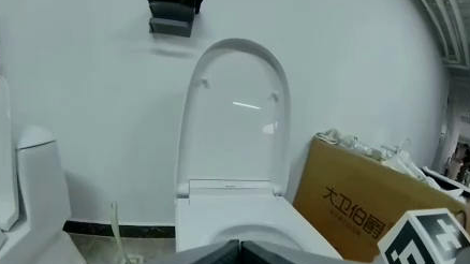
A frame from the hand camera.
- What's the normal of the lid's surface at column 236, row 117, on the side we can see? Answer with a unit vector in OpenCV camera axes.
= x=0.29, y=-0.02, z=-0.96
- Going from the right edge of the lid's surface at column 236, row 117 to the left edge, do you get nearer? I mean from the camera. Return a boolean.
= True
